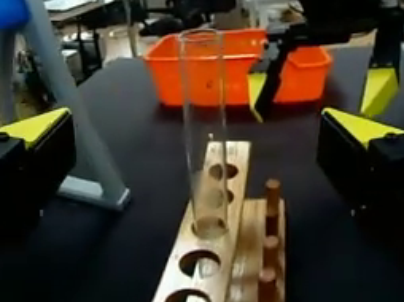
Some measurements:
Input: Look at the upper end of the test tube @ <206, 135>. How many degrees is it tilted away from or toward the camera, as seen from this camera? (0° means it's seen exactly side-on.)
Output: 36° toward
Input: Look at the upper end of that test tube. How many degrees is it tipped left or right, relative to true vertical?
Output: 1° right
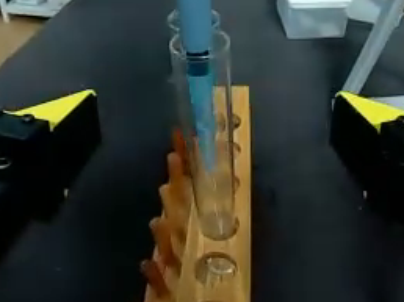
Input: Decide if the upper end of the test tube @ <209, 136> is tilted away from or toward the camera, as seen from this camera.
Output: Toward
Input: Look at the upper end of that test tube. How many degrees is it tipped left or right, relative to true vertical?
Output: 2° left
